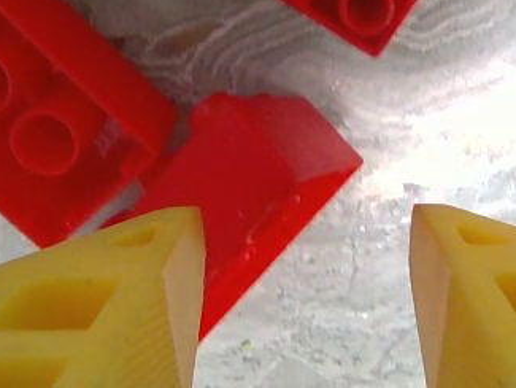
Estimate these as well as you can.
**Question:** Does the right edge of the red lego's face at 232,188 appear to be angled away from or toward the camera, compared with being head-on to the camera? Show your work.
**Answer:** Normal (right, down, forward): x=-0.31, y=0.34, z=-0.89
Result: toward

